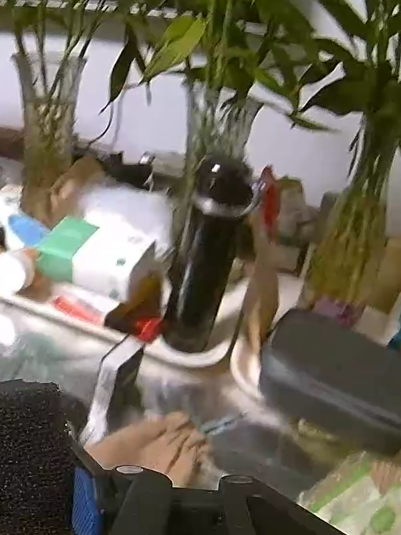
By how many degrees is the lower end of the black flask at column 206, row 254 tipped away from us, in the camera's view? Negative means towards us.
29

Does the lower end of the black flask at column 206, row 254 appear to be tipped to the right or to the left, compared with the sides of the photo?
Left.

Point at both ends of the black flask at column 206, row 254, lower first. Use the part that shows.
column 179, row 350 and column 228, row 157

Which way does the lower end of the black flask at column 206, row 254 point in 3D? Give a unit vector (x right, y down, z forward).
(-0.23, 0.84, 0.49)

